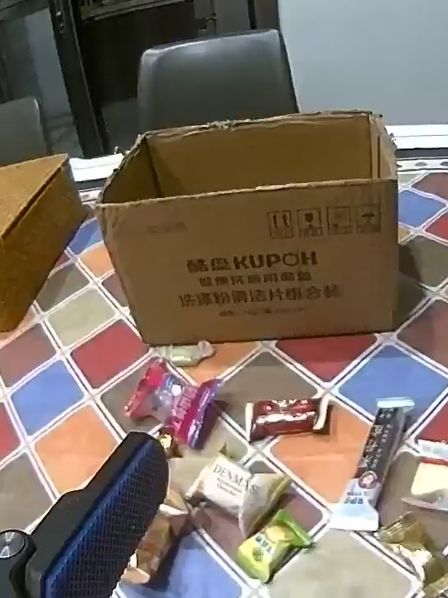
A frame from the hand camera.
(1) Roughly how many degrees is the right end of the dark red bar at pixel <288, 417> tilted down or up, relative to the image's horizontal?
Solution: 3° up
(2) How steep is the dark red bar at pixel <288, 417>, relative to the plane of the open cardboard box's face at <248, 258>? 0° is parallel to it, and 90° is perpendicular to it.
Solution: 0°
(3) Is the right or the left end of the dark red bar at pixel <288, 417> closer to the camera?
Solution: the right end
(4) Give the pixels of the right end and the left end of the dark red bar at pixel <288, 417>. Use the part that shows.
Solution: <330, 414> and <246, 419>
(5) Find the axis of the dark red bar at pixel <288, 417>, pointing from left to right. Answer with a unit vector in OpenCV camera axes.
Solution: (0.96, -0.08, -0.26)
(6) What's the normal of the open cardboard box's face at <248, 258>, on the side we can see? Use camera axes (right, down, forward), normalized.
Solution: (-0.14, 0.66, -0.74)
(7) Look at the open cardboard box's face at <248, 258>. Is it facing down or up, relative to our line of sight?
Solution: down
